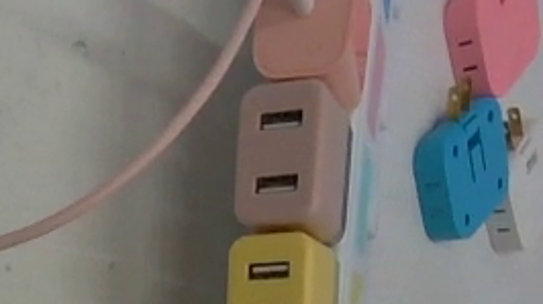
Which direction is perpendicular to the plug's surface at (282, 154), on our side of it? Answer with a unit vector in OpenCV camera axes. [-0.24, -0.25, -0.94]
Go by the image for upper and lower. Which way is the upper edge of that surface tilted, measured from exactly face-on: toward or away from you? away
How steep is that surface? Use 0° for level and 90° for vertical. 67°
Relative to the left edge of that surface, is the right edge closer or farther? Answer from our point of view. closer
